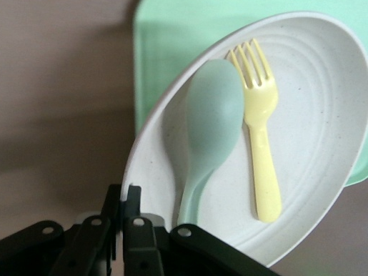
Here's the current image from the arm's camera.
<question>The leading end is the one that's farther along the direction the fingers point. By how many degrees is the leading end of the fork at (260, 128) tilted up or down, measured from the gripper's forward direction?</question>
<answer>Down by 68°</answer>
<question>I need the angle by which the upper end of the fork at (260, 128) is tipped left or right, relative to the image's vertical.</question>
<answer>Left by 4°</answer>
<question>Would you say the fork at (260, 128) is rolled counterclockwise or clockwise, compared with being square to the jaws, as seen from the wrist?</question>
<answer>Counterclockwise</answer>
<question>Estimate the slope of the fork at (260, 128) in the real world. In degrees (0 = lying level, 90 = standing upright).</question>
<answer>3°</answer>
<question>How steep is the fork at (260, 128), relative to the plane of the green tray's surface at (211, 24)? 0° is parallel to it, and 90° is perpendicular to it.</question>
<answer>2°</answer>
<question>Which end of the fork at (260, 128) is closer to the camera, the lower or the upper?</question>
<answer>Upper</answer>
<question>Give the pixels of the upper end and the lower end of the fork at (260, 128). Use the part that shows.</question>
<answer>(253, 38) and (267, 222)</answer>
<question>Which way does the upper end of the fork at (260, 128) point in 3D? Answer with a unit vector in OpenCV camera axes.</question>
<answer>(-0.18, -0.80, -0.57)</answer>
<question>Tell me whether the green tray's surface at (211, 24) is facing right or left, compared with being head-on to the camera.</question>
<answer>Right</answer>
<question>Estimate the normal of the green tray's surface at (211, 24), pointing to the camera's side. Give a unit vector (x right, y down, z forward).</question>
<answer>(0.49, 0.40, -0.78)</answer>
